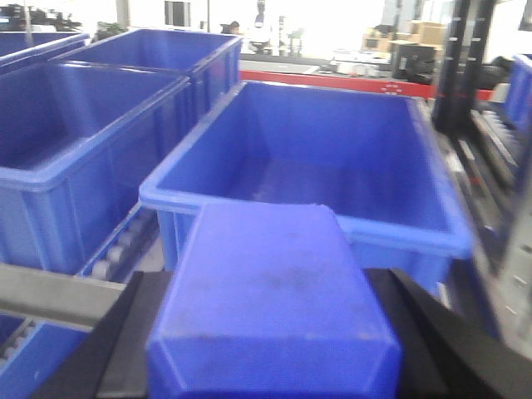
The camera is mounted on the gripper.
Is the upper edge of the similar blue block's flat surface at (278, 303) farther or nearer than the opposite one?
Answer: Farther
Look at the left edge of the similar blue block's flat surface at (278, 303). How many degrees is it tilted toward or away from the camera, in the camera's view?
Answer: Toward by 3°
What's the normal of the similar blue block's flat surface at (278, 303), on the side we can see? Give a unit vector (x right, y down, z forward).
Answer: (0.02, -0.91, -0.42)
